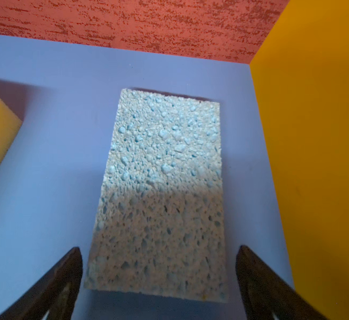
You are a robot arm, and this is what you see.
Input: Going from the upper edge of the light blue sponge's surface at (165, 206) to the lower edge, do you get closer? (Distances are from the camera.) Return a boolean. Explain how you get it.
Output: Normal (right, down, forward): x=0.19, y=-0.37, z=-0.91
Result: true
